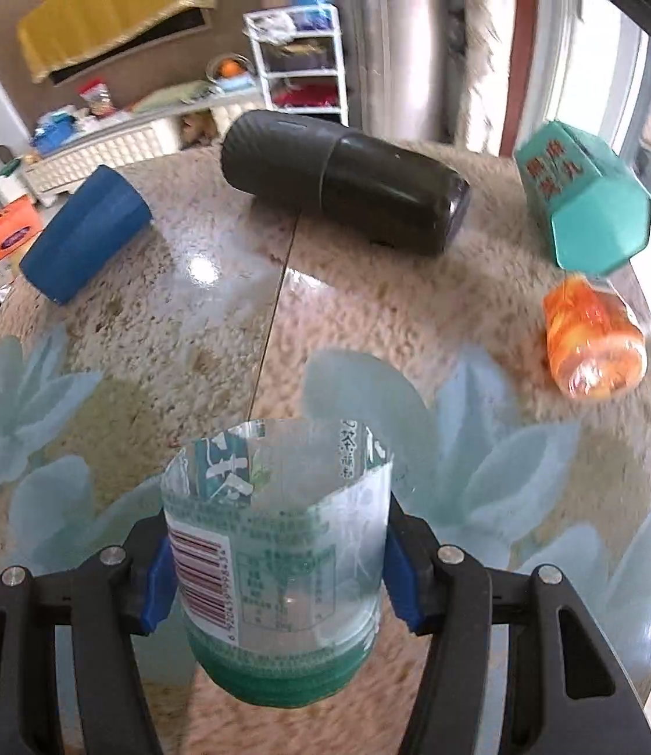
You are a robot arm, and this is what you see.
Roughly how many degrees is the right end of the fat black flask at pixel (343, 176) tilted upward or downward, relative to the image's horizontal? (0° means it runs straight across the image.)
down by 20 degrees
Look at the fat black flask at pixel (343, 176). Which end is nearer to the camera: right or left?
right
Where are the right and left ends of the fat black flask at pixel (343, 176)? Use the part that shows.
(459, 229) and (220, 141)
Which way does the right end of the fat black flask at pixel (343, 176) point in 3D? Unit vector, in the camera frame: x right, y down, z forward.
x=0.84, y=0.51, z=-0.17
